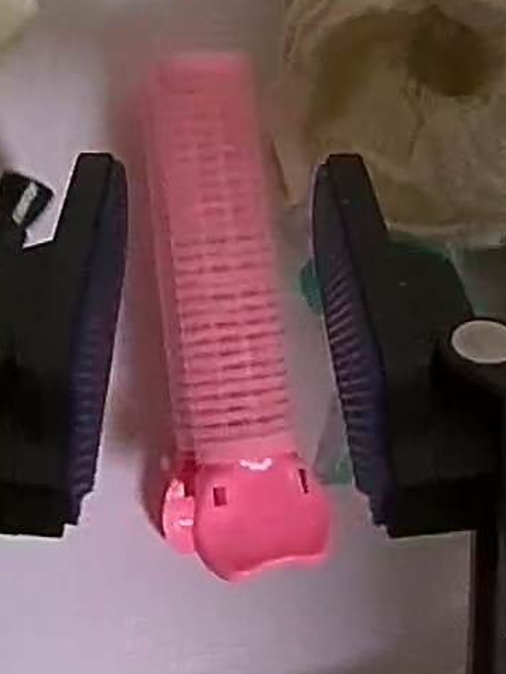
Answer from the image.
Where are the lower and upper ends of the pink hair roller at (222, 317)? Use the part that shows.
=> (250, 580) and (195, 51)
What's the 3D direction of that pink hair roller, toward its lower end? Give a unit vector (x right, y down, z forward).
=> x=0.11, y=0.99, z=0.00
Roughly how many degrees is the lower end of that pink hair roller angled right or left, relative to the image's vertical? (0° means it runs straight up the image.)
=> right by 6°
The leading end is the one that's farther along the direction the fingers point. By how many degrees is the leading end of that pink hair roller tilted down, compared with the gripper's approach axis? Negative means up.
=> -49
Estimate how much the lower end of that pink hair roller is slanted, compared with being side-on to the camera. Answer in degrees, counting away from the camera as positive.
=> -2
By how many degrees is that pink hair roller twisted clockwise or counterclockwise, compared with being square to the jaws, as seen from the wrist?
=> counterclockwise by 7°
